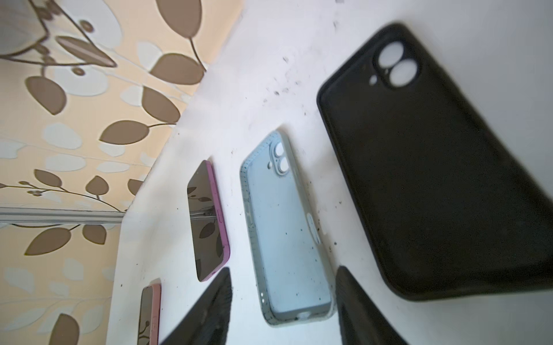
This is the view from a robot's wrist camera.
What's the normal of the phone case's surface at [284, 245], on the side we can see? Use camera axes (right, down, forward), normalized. x=-0.71, y=-0.18, z=-0.68
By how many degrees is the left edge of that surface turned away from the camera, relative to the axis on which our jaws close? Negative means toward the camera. 44
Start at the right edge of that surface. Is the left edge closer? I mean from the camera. No
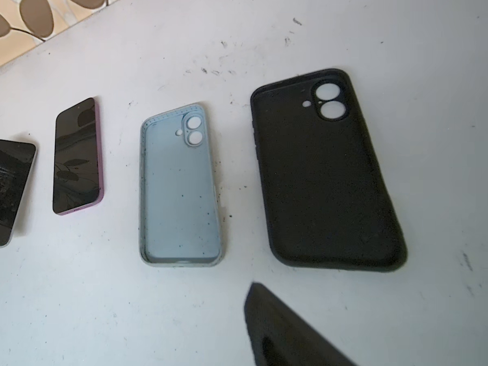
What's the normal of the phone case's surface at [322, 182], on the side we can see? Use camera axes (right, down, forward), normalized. x=-0.16, y=-0.35, z=-0.92
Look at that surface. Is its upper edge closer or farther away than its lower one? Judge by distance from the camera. Farther away
